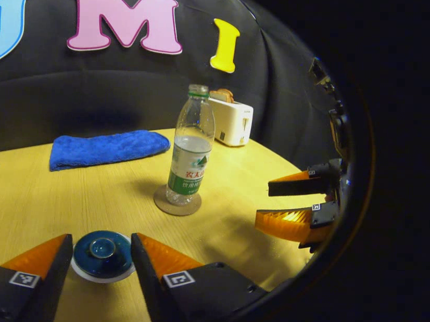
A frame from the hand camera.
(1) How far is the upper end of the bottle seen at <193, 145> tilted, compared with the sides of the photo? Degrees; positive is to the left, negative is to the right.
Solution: -10
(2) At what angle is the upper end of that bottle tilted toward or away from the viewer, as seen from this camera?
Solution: 20 degrees toward the viewer
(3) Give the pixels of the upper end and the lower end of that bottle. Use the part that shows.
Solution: <198, 84> and <177, 205>
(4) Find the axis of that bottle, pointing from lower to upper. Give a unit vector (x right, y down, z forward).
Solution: (0.24, -0.90, -0.36)
